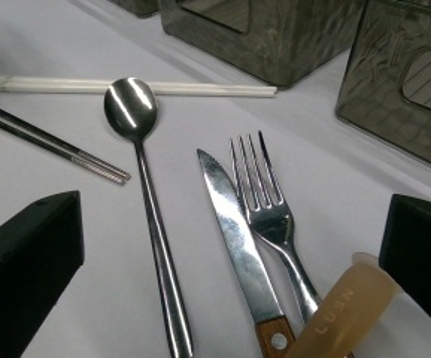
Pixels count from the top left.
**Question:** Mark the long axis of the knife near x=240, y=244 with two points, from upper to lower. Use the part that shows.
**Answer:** x=204, y=147 and x=282, y=356

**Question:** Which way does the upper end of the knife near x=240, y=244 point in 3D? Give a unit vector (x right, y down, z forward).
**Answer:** x=-0.26, y=-0.72, z=0.65

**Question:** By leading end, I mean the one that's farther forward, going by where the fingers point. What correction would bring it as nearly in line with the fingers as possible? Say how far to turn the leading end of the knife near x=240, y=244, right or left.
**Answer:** turn it right by 15 degrees

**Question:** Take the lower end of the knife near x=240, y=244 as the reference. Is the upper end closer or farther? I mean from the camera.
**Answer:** farther

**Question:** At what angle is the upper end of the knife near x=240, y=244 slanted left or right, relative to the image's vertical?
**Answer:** left by 20 degrees

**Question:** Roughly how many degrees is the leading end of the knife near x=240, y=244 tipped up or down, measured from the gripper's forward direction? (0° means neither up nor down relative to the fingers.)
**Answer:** up by 29 degrees

